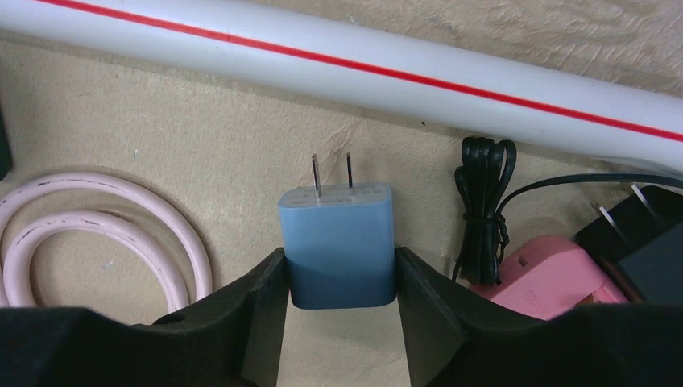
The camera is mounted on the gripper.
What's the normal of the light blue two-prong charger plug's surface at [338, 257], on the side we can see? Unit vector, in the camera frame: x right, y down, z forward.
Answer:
x=-0.09, y=0.28, z=-0.96
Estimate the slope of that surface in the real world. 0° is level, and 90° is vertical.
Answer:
2°.
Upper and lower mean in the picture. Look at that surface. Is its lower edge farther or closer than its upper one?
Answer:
Farther.
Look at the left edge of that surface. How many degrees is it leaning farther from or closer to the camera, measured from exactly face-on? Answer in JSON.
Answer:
{"direction": "farther", "degrees": 6}
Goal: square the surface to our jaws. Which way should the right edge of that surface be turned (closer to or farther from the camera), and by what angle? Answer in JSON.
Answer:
{"turn": "farther", "degrees": 4}
